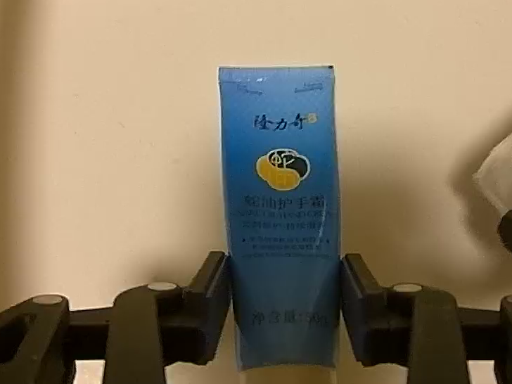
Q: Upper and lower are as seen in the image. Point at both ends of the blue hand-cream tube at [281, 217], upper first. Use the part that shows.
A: [276, 64] and [287, 369]
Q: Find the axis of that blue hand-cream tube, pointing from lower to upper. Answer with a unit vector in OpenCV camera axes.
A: x=-0.03, y=-1.00, z=0.03
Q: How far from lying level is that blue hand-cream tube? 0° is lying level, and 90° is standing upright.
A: 10°
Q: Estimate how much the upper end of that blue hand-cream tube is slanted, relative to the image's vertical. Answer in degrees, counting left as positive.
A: 2
